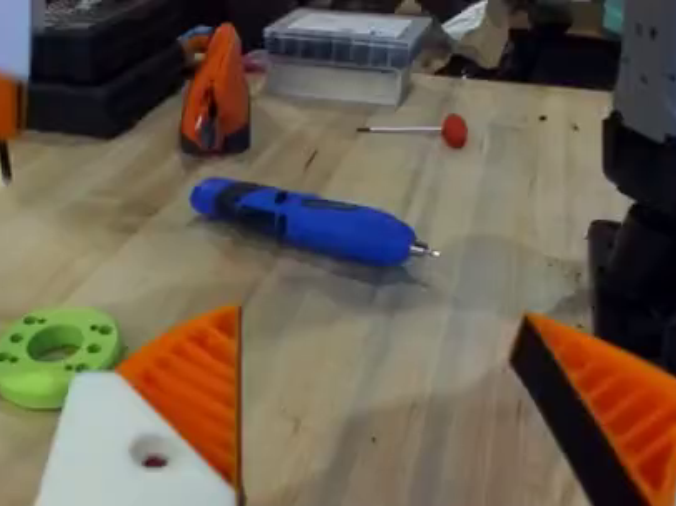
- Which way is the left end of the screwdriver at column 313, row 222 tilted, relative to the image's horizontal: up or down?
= Up
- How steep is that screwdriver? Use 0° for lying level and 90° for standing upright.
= 1°
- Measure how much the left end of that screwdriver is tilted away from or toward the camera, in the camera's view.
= 23° away
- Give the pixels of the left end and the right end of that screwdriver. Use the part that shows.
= column 192, row 189 and column 438, row 256
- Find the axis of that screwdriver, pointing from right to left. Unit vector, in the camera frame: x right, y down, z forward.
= x=-0.91, y=-0.27, z=0.32
